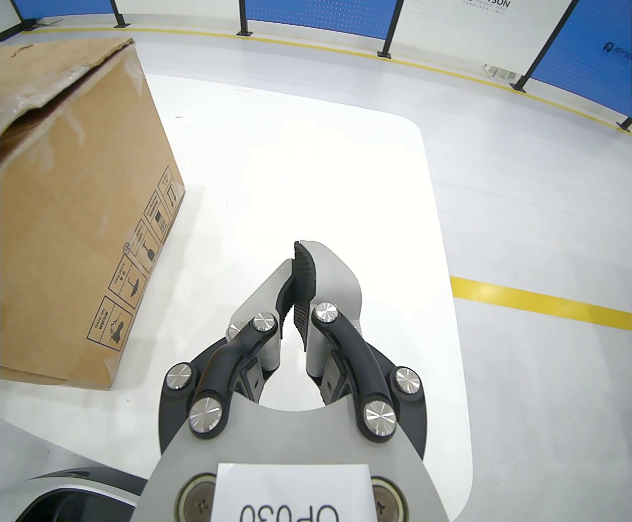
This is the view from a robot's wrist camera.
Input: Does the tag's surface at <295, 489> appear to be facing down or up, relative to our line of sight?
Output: up
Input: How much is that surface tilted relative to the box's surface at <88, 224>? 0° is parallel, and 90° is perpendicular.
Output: 84 deg
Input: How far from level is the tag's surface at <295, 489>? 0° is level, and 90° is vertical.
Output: 25 deg
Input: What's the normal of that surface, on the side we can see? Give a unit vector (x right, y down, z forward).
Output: (0.04, -0.82, -0.58)
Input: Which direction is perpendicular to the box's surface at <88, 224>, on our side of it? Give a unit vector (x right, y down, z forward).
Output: (0.99, 0.10, 0.13)
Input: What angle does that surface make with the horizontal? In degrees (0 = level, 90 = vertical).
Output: 88 deg
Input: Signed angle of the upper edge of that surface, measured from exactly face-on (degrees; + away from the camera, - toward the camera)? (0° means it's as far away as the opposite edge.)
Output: -6
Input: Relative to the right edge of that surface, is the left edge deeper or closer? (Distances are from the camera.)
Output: closer
